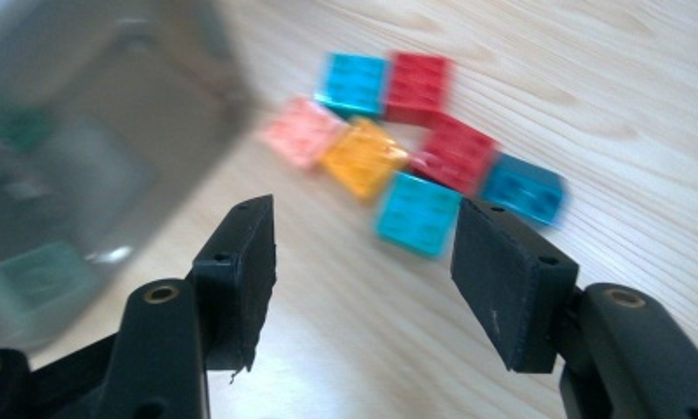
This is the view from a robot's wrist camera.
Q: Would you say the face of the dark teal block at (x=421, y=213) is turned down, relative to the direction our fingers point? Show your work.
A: Normal (right, down, forward): [-0.07, -0.24, -0.97]
Fingers: [-0.06, -0.31, 0.95]
Result: Nope.
